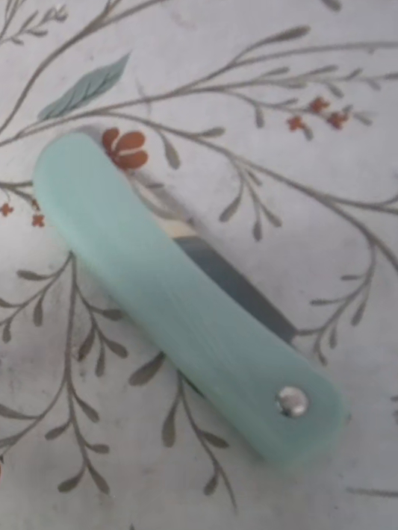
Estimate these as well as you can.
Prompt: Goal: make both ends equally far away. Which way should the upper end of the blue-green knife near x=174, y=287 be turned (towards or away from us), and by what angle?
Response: Turn it 7° towards us.

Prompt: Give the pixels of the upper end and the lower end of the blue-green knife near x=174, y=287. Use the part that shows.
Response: x=43, y=150 and x=329, y=450

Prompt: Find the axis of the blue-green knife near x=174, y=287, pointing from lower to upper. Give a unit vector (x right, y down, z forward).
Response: [-0.69, -0.72, 0.11]

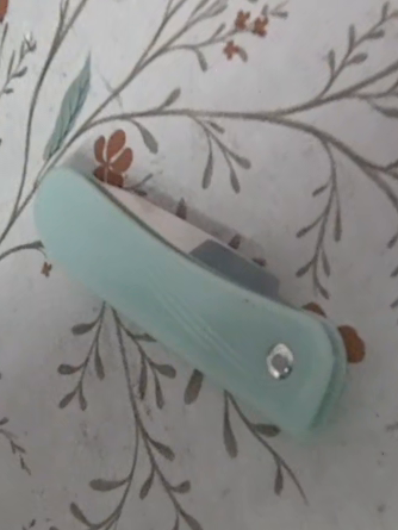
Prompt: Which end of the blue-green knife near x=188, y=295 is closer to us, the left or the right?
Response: Right.

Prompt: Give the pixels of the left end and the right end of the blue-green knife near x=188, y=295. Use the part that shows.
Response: x=38, y=188 and x=337, y=401

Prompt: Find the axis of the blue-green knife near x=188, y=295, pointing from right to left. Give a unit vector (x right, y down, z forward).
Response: [-0.66, -0.41, 0.63]

